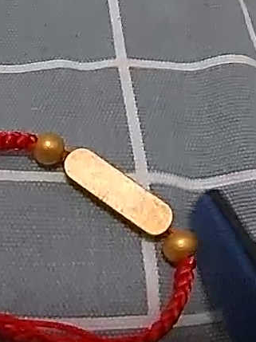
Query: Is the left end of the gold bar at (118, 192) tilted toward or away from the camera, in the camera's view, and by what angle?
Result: away from the camera by 7 deg
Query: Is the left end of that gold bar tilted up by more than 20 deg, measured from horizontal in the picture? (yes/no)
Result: yes
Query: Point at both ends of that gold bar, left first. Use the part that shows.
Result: (66, 155) and (169, 228)
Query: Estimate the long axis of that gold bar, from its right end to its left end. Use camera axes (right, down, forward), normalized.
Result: x=-0.81, y=-0.57, z=0.13
